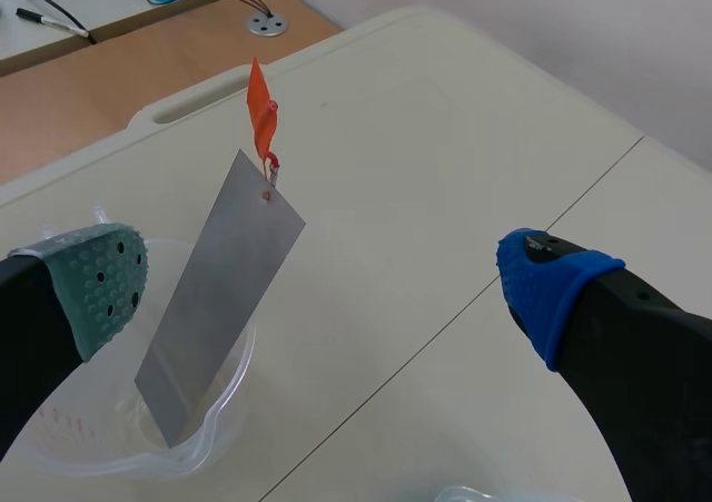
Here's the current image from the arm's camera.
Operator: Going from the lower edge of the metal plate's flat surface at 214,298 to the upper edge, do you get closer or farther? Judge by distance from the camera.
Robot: closer
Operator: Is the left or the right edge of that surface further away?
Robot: the left edge
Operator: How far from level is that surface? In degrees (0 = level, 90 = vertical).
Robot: 54°
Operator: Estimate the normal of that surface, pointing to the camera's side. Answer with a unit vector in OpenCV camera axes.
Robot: (-0.55, 0.18, -0.82)
